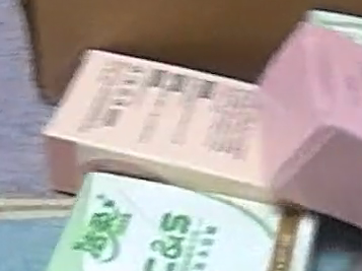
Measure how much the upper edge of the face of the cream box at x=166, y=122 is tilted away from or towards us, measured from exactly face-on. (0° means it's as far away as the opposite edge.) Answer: 45° away from us.
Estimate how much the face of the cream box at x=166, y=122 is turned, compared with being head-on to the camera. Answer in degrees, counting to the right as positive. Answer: 4
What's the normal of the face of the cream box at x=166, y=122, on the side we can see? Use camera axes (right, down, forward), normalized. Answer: x=0.06, y=-0.70, z=-0.71
